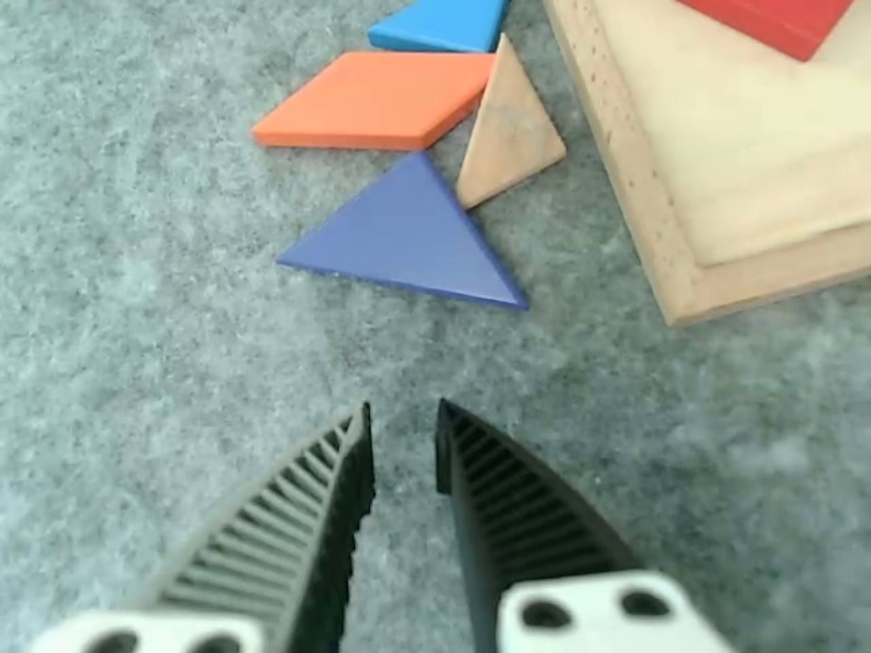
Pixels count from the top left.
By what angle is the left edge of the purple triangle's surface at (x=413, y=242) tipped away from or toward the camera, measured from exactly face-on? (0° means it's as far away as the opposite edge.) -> 15 deg away
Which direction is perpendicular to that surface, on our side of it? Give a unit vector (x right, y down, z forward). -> x=-0.22, y=-0.02, z=-0.98
